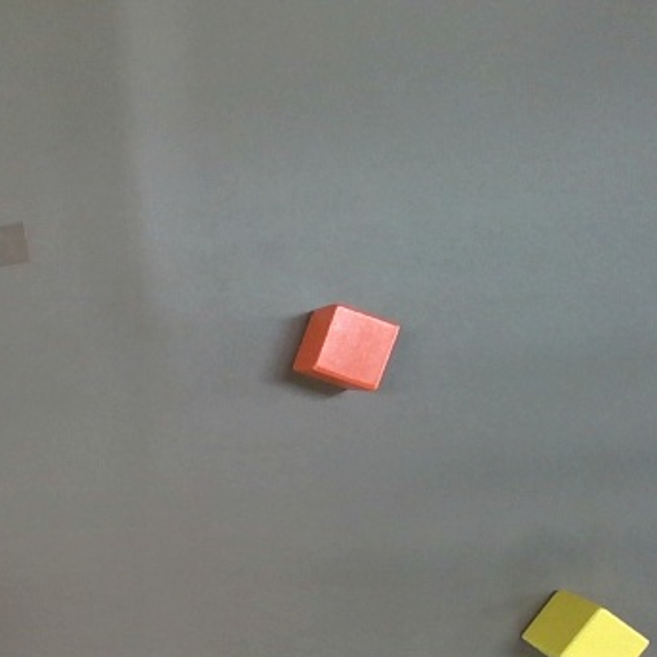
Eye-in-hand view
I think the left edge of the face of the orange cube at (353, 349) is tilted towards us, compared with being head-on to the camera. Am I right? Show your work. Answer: Normal (right, down, forward): (0.36, -0.05, -0.93)
Result: Yes.
